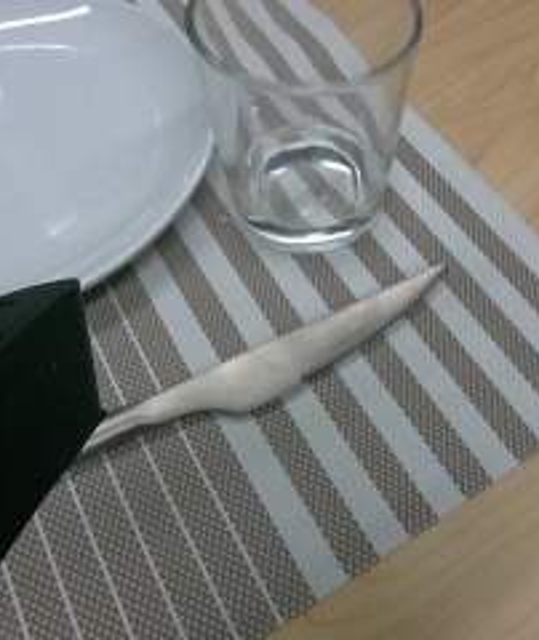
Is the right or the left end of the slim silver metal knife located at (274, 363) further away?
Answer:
Right
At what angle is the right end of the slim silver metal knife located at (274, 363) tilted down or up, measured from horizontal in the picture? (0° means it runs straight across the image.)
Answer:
Up by 25°
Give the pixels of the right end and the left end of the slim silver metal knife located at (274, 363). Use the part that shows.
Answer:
(451, 281) and (80, 452)
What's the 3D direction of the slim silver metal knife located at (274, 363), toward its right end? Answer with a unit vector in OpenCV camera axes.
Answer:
x=0.90, y=-0.40, z=0.16
